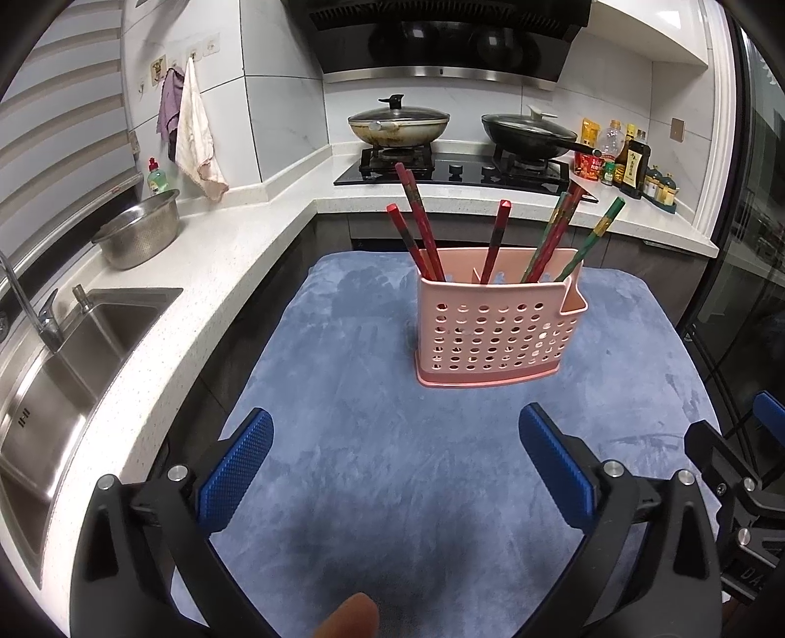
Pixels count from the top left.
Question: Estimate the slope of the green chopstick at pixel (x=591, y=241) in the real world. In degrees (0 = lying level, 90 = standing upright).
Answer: 69°

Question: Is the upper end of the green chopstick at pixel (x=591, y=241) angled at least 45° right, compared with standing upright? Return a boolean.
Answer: false

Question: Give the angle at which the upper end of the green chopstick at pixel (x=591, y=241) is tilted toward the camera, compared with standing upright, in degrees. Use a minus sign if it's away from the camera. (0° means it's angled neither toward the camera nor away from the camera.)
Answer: -5

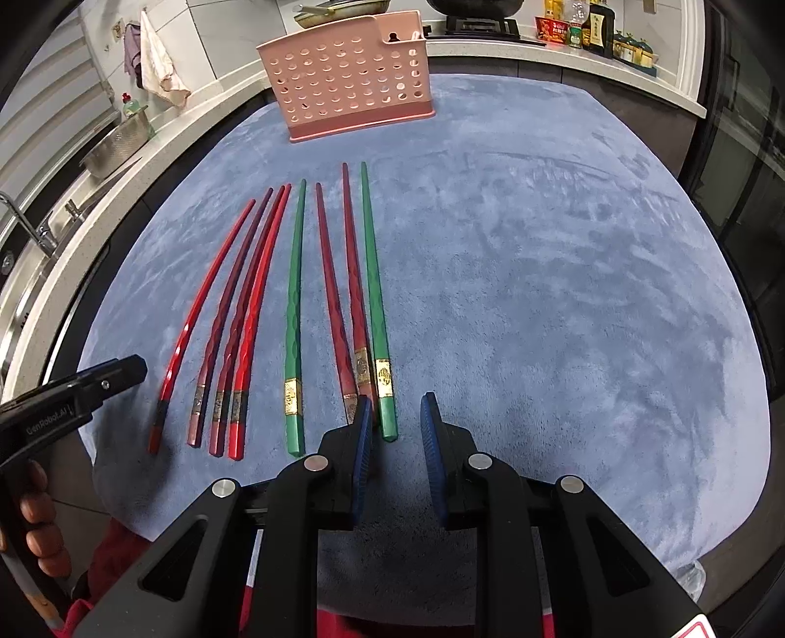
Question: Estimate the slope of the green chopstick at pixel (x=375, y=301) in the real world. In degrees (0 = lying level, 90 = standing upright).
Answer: 1°

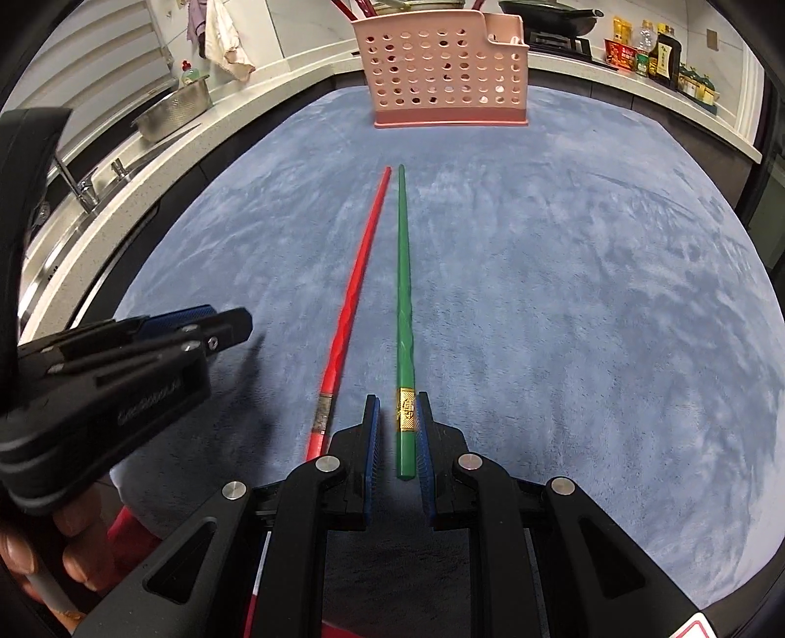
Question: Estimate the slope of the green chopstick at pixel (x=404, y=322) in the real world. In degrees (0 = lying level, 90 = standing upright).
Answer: 1°

